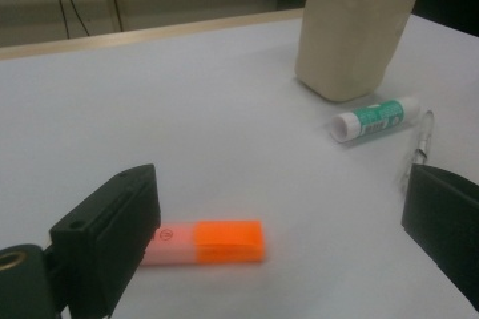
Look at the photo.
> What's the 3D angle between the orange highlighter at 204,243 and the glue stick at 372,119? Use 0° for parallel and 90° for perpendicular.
19°
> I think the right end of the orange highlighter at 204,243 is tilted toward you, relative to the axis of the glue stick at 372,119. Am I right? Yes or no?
yes
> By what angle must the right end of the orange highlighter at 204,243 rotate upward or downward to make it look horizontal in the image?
turn it 5° down
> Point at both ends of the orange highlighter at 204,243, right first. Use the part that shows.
263,238 and 142,248
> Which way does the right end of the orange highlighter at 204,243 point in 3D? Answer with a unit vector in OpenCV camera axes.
[1.00, -0.05, 0.09]
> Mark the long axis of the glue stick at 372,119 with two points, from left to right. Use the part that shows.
330,131 and 418,104
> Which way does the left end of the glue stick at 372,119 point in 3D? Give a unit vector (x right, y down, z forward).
[-0.91, 0.28, -0.30]
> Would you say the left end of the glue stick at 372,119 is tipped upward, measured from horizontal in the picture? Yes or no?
no
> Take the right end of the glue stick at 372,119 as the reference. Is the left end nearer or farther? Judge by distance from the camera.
nearer
